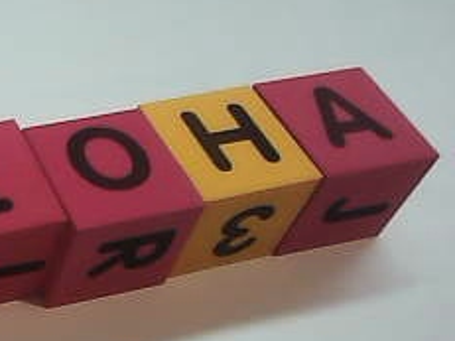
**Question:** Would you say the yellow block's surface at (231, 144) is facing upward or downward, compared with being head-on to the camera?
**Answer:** Up.

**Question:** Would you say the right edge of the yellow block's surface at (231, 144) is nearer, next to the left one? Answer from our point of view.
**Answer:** No.

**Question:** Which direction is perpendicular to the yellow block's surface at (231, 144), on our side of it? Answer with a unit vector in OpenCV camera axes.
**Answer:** x=0.34, y=-0.65, z=-0.68

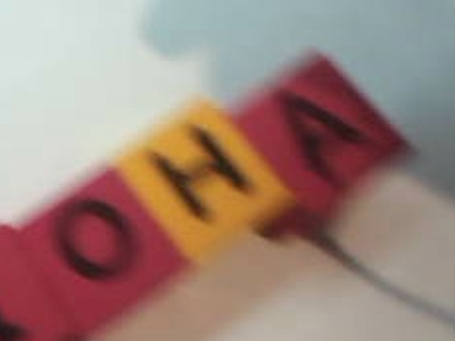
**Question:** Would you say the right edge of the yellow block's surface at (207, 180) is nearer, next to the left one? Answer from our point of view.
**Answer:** No.

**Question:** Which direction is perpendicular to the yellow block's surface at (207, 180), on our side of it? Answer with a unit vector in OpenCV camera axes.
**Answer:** x=0.20, y=-0.27, z=-0.94

